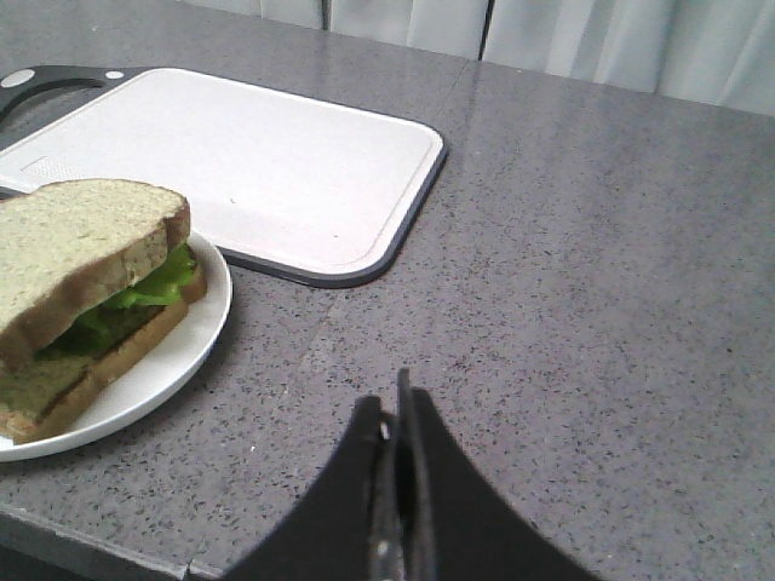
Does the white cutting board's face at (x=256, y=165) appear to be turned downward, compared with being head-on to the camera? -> No.
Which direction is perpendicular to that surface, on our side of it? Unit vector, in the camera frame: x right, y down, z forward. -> x=0.08, y=-0.75, z=-0.65
